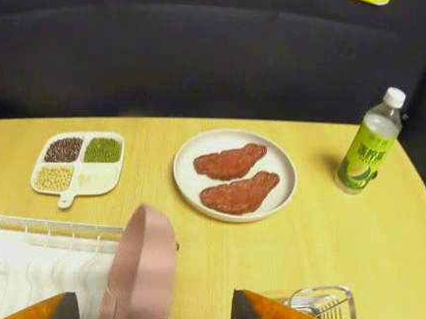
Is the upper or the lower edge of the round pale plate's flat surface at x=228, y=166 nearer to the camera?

the lower edge

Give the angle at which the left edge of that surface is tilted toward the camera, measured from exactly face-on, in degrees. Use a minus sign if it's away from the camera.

6

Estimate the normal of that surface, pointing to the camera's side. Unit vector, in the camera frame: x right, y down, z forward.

(0.04, -0.71, -0.70)

